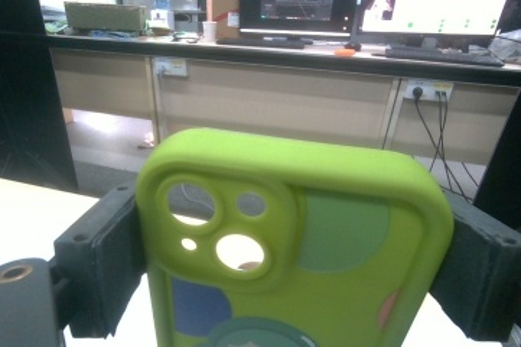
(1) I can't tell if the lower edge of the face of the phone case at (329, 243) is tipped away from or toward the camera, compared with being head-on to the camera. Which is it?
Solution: Away.
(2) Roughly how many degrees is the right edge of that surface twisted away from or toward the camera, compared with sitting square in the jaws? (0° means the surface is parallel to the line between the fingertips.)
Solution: Toward by 8 degrees.
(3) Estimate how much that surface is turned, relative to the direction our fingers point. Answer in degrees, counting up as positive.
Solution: -4
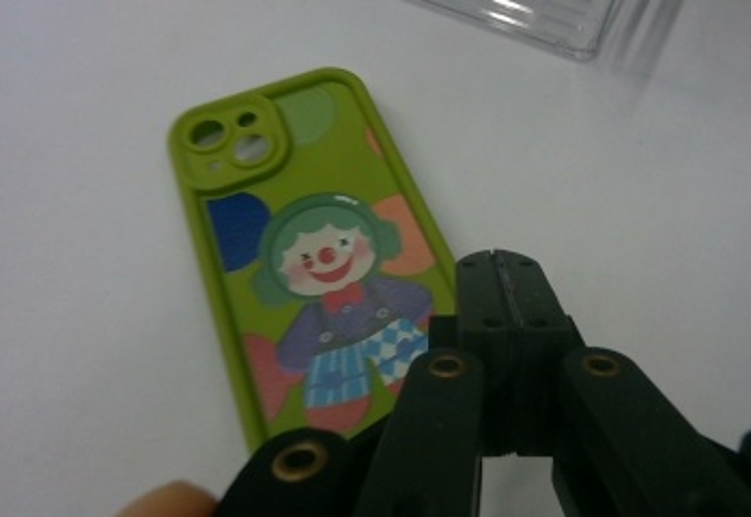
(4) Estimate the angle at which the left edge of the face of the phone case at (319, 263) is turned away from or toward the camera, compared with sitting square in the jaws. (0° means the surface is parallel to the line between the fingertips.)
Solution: Toward by 1 degree.
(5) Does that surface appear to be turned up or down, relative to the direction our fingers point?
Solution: Up.
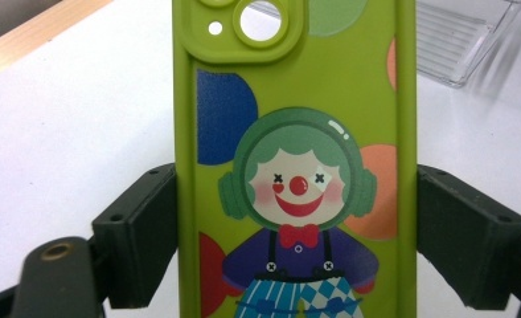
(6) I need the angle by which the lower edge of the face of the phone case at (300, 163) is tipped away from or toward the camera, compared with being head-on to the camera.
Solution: Away by 3 degrees.
